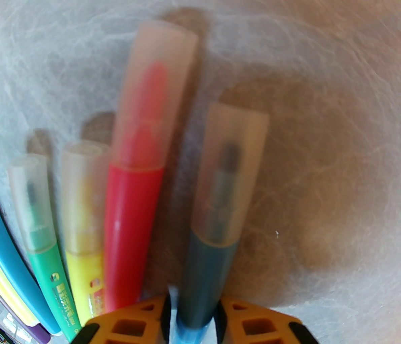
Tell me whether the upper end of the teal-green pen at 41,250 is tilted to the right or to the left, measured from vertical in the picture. left
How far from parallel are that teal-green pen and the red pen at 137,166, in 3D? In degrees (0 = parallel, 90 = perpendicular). 7°
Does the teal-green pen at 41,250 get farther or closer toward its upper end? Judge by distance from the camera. closer
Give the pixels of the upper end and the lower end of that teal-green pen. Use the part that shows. 24,154 and 78,338
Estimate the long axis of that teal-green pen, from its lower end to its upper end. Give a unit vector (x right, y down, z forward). [0.14, -0.94, -0.30]
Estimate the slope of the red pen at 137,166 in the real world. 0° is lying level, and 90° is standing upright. 7°
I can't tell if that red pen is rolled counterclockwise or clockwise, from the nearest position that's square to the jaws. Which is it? CW
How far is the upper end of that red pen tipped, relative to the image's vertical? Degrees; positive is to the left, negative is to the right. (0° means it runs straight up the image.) -9
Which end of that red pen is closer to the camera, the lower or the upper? upper
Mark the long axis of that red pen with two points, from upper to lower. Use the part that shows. 170,23 and 122,313
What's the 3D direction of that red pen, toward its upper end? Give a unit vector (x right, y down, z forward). [0.23, -0.95, -0.22]
